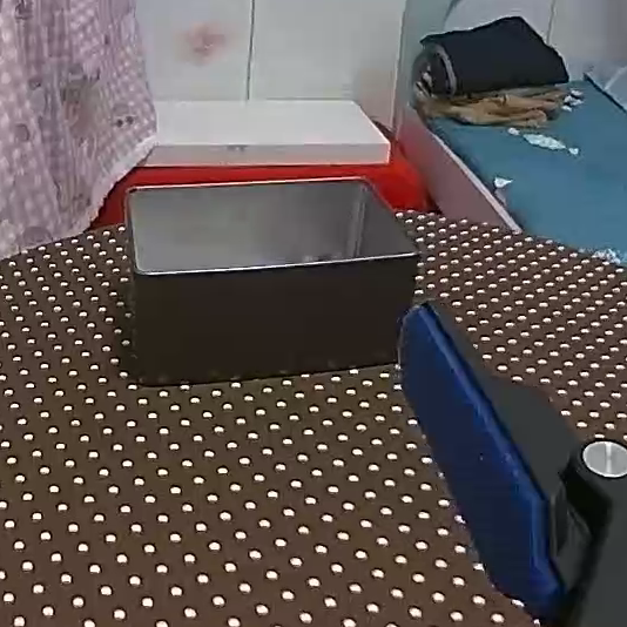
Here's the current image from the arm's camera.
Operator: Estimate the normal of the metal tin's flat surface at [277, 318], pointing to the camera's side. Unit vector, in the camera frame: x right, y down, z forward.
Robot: [0.27, 0.56, -0.78]
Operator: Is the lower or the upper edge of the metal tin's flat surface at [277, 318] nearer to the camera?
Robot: Upper.
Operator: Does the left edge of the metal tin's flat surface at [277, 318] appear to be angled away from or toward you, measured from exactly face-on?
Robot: Toward.
